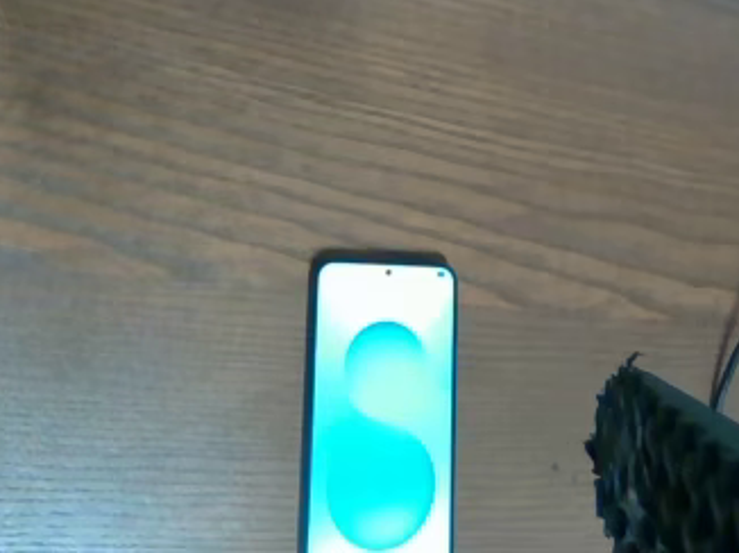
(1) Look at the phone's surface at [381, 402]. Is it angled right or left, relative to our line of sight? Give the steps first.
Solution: Normal (right, down, forward): (0.44, 0.01, -0.90)
Result: right
